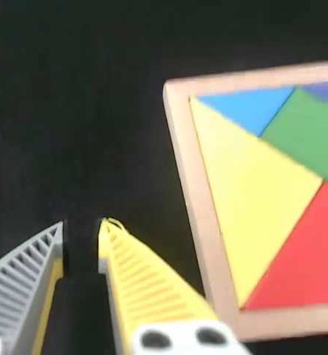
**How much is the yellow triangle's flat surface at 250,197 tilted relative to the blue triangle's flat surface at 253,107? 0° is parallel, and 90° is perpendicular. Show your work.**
Normal (right, down, forward): [0.22, -0.28, -0.94]
Other normal: [0.21, -0.28, -0.94]
Result: 1 degree

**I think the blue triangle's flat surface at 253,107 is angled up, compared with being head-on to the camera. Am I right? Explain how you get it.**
Normal (right, down, forward): [0.21, -0.28, -0.94]
Result: yes

